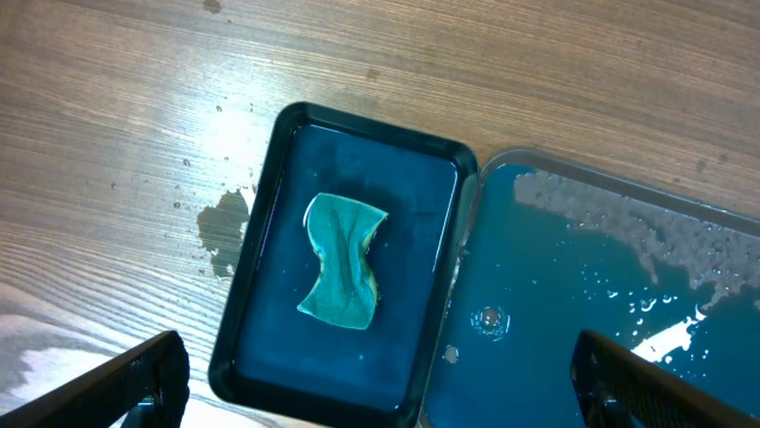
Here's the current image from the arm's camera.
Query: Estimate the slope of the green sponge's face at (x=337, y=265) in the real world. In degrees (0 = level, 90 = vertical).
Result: 2 deg
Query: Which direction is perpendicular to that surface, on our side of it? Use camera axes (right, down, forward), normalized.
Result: [0.06, -0.03, -1.00]
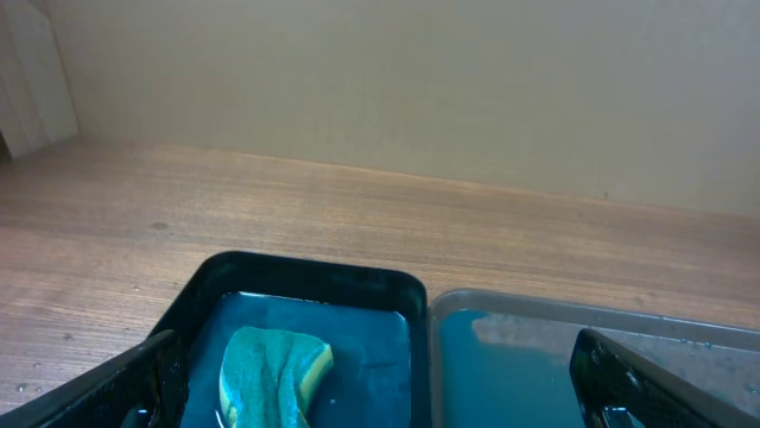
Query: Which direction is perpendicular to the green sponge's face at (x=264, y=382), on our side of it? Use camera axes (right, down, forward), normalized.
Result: [0.11, -0.83, -0.55]
